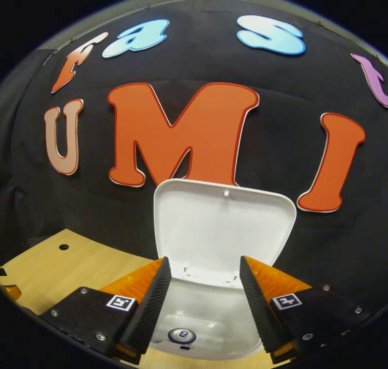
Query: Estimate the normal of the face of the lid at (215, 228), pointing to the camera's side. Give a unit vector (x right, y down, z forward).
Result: [-0.26, 0.31, -0.92]
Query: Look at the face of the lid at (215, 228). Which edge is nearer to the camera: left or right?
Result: the right edge
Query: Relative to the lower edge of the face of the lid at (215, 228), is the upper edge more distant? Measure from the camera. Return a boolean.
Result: false
